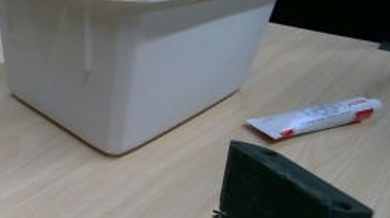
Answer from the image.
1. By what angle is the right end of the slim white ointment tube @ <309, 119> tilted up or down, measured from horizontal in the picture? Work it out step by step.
Ends: right <381, 104>; left <250, 132>
Result: 12° up
